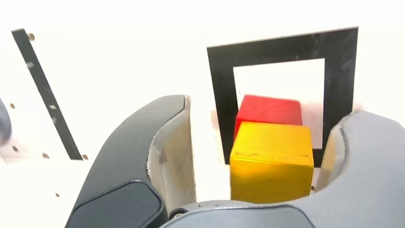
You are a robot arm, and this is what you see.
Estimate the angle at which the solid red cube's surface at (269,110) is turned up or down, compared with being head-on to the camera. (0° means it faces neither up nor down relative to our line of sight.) Up by 65 degrees.
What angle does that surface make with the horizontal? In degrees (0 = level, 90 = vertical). 90 degrees.
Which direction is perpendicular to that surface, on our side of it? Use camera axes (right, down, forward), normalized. [0.02, -0.89, -0.45]
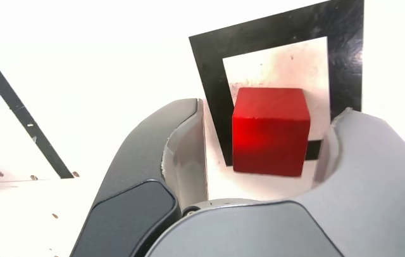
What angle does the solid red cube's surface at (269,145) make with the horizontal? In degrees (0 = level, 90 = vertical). 6 degrees.
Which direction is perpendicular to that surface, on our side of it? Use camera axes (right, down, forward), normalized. [-0.26, 0.45, -0.85]
